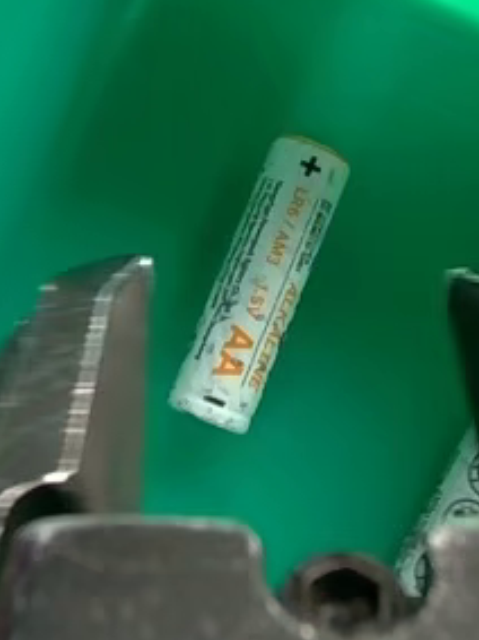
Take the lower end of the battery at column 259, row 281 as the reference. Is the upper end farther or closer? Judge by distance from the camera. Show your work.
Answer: Ends: upper column 313, row 142; lower column 205, row 421
Axis, lower to upper (right, down, forward): (0.36, -0.92, 0.13)
Result: Farther.
